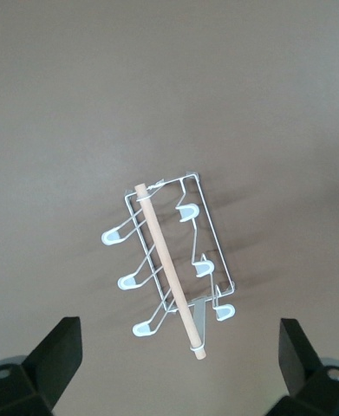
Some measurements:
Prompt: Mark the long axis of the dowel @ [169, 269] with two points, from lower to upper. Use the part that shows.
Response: [201, 359] and [139, 184]

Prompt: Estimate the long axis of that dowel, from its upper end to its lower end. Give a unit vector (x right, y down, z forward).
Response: (0.33, 0.94, 0.10)

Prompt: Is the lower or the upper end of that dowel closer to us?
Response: the upper end

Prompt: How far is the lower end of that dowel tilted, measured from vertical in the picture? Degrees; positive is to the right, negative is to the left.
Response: 20

